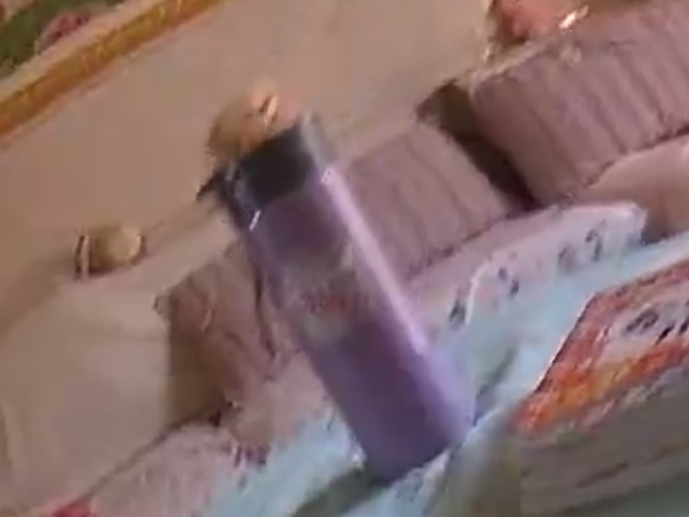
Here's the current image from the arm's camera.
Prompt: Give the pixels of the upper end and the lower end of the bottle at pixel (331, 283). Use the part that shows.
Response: (236, 106) and (434, 459)

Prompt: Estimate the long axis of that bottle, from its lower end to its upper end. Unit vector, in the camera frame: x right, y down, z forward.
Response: (-0.51, -0.86, 0.01)

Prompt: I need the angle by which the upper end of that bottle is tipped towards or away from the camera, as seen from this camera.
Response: 0°

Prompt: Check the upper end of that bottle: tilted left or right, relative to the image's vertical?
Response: left

